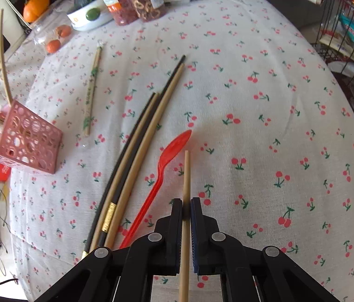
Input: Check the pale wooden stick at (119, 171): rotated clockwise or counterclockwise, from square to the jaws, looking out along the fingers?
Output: Clockwise.
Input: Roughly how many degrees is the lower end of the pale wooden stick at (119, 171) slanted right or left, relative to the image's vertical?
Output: Left by 23°.
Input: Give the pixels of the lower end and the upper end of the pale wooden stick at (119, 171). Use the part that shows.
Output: (91, 252) and (157, 93)
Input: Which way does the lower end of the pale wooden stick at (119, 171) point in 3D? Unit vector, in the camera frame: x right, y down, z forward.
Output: [-0.37, 0.90, -0.24]
